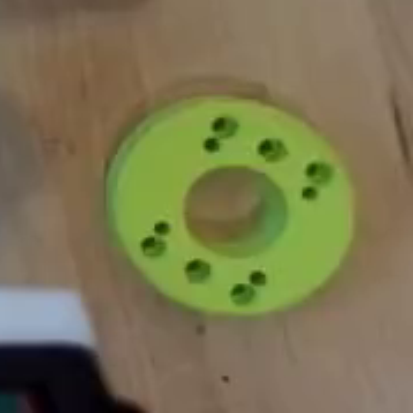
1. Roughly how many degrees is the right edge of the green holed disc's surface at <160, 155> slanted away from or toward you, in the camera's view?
away from me by 18 degrees
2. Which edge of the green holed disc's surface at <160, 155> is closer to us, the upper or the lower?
the upper edge
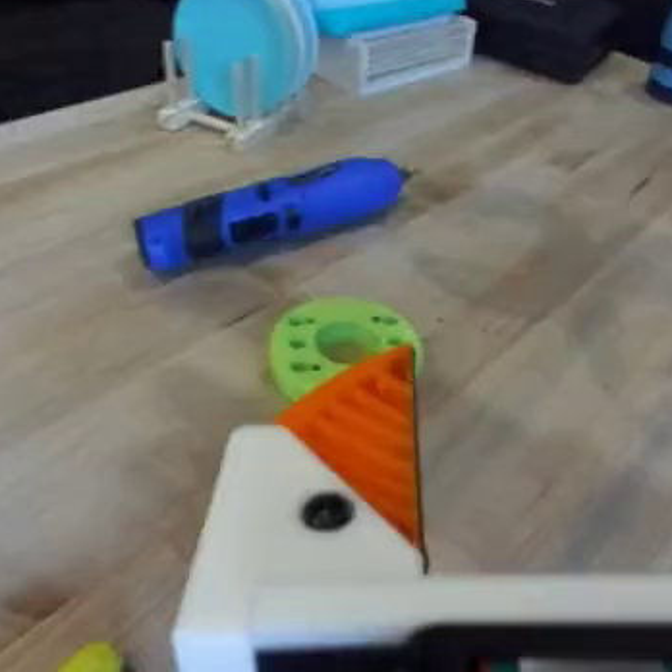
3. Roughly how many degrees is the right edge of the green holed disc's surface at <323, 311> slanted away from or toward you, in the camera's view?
away from me by 4 degrees
